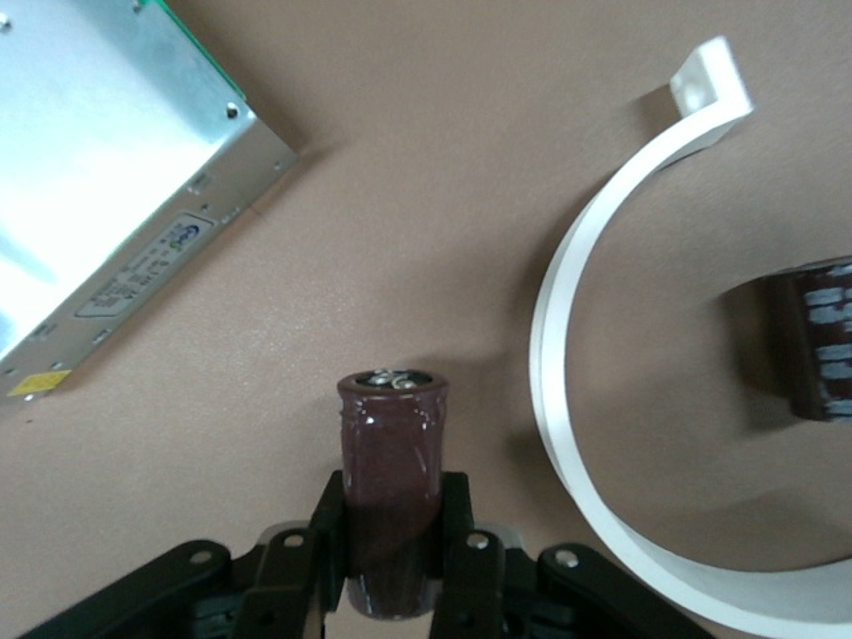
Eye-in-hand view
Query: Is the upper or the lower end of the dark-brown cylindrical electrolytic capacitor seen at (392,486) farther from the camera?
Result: the lower end
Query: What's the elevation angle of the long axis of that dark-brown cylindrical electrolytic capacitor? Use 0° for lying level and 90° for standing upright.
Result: 4°
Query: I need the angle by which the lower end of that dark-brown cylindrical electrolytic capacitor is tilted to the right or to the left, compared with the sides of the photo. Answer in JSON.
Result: {"direction": "right", "degrees": 1}
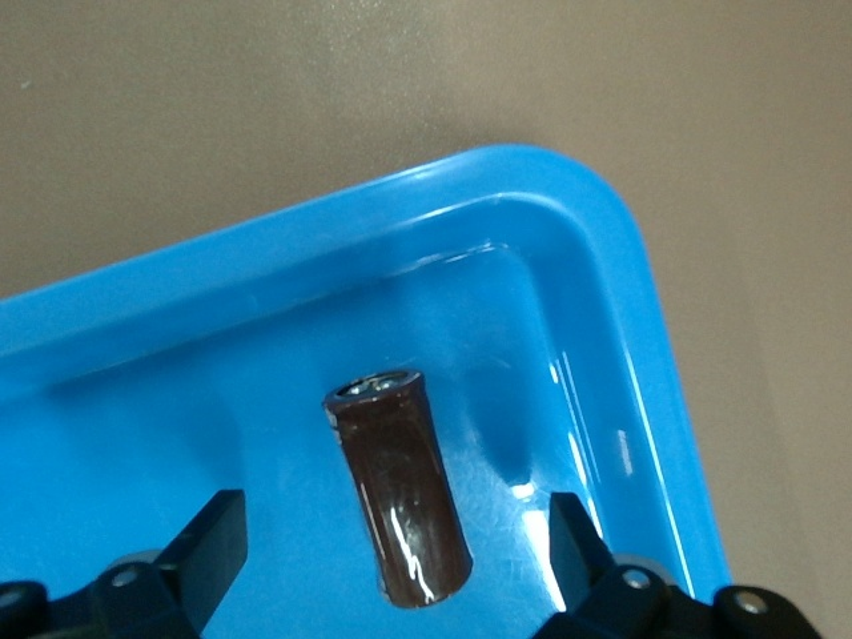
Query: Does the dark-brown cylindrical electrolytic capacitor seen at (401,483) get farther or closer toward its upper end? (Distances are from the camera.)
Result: closer
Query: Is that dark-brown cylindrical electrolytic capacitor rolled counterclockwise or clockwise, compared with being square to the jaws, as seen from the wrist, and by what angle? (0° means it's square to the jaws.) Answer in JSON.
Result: {"direction": "CCW", "degrees": 15}
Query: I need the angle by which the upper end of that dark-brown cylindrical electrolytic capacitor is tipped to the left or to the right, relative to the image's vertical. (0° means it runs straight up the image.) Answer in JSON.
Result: {"direction": "left", "degrees": 17}
